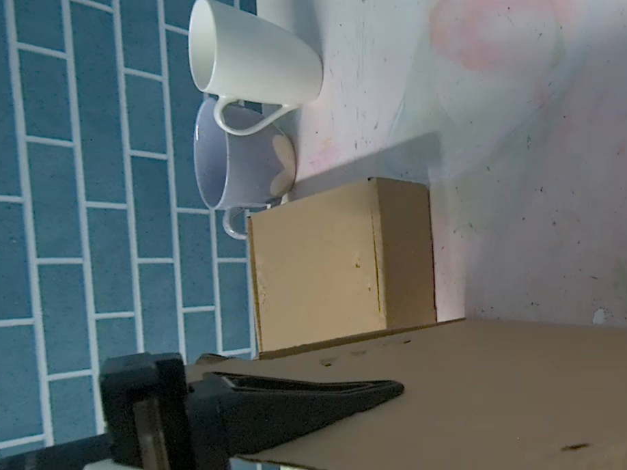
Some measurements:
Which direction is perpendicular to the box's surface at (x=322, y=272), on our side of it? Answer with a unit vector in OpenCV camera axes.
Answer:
(-0.92, 0.01, -0.40)
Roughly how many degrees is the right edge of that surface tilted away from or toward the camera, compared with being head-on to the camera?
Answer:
toward by 66°
